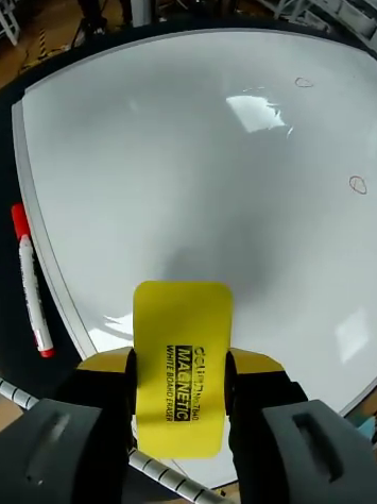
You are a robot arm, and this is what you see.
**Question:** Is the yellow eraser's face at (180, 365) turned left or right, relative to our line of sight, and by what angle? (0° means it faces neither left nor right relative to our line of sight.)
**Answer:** 0°

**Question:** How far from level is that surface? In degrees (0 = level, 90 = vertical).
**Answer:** 8°

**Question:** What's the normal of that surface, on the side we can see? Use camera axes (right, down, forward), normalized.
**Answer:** [0.04, -0.22, -0.98]

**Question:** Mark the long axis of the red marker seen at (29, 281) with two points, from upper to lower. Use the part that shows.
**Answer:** (21, 202) and (49, 357)

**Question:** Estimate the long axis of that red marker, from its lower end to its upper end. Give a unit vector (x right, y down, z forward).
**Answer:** [-0.25, -0.97, 0.09]

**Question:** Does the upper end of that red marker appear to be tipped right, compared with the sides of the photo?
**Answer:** No

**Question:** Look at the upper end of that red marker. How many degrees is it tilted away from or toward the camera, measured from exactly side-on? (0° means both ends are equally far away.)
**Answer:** 7° away

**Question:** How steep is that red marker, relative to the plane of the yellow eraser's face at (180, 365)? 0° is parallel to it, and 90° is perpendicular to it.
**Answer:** 6°

